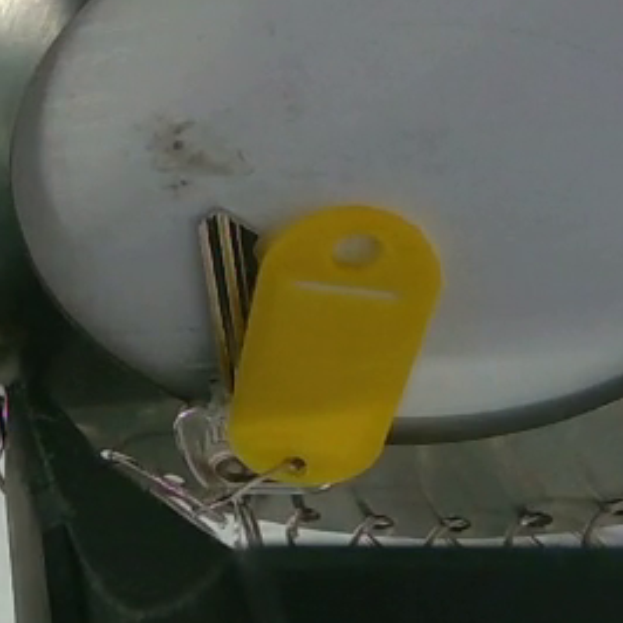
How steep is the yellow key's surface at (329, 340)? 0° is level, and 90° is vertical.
11 degrees

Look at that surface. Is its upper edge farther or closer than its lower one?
Closer

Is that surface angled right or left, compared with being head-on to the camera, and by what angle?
Right by 3 degrees

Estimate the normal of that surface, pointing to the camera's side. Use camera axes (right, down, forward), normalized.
(0.02, 0.59, -0.80)

